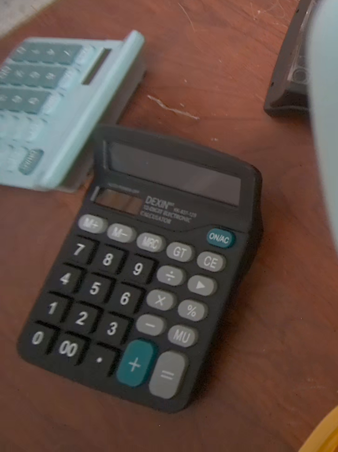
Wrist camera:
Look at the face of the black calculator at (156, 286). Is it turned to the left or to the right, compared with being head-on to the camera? Left
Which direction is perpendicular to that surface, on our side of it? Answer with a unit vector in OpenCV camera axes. x=-0.67, y=-0.11, z=-0.74
